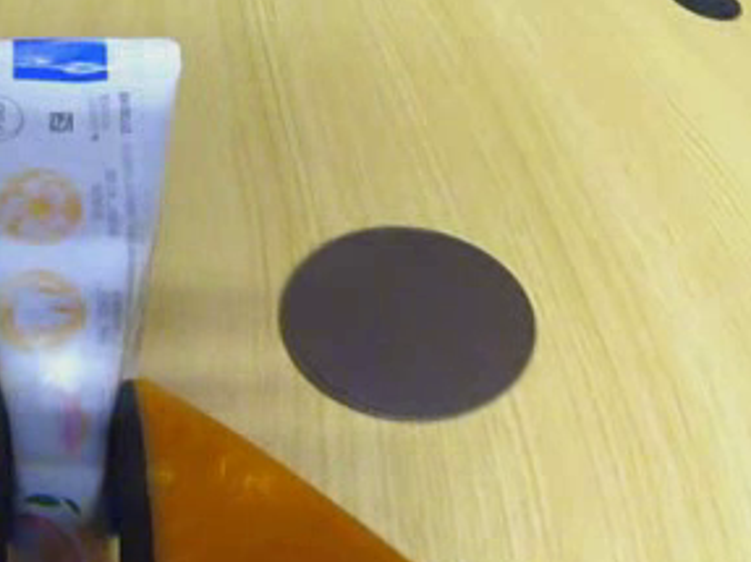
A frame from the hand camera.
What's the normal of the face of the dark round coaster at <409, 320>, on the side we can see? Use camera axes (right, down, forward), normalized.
x=0.21, y=-0.61, z=-0.77
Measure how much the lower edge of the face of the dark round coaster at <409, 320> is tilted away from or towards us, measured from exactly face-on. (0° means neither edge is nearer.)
towards by 35°
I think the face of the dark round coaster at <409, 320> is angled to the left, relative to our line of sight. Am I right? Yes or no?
no
